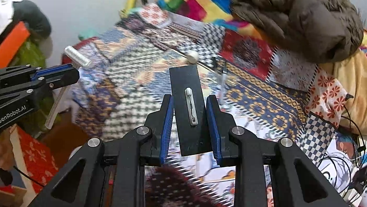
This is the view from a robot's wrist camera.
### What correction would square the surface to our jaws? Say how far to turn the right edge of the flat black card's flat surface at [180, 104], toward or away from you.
Turn it 1 degree away from me.

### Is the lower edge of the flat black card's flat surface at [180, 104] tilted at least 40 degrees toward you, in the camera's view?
No.

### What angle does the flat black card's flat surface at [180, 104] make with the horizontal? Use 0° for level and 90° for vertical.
15 degrees.

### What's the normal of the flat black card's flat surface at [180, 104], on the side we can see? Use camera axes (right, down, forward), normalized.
(-0.04, -0.29, -0.95)

